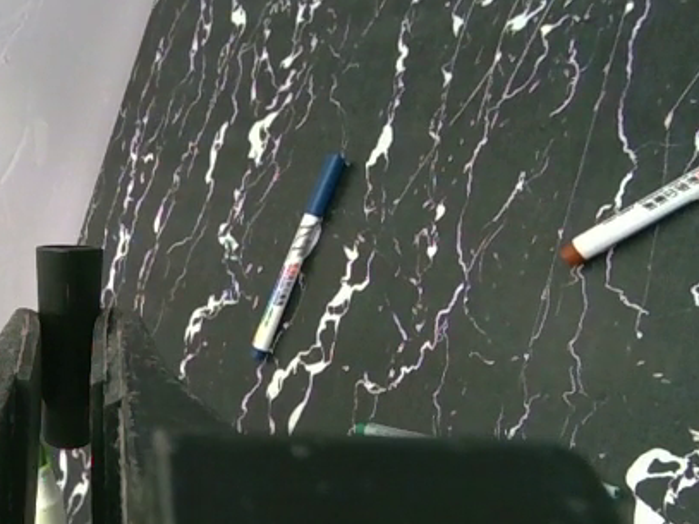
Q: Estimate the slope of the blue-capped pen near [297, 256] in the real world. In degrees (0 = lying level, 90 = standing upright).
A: 0°
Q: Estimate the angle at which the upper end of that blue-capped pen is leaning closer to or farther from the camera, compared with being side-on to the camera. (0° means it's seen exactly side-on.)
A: Farther by 1°
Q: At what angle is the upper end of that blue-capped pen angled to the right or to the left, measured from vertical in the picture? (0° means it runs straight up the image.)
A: Right by 22°
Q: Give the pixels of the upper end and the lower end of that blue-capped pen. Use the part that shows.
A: [339, 154] and [256, 357]
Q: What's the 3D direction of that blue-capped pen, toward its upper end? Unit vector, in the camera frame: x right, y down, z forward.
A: [0.37, -0.93, 0.03]
